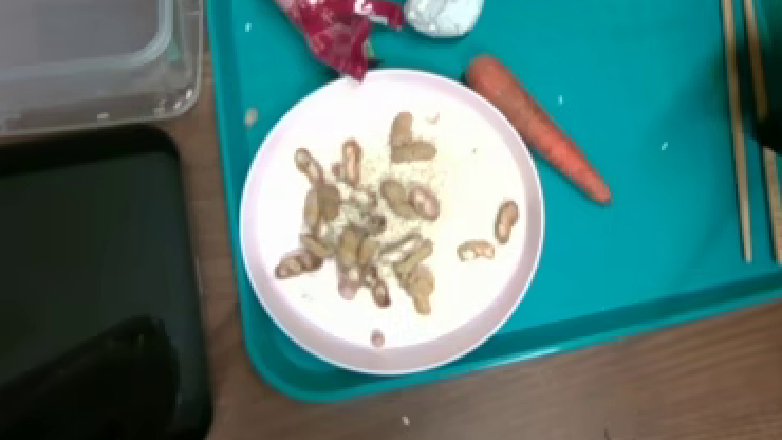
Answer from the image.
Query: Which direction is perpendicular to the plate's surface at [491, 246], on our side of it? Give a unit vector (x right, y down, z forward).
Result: [0.02, -0.02, -1.00]
